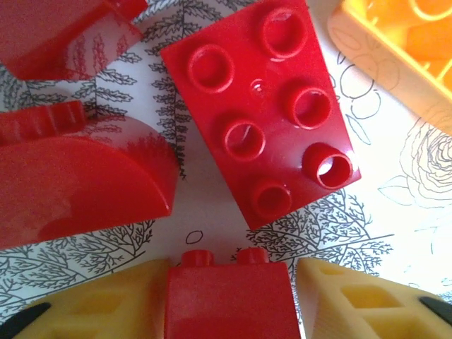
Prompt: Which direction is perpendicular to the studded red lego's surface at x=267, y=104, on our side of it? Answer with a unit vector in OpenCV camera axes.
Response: x=0.07, y=0.29, z=-0.96

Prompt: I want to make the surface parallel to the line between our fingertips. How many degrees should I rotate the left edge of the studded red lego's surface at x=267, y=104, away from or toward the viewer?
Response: turn it away from the viewer by 5 degrees

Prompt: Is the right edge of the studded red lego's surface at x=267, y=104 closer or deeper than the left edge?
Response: deeper

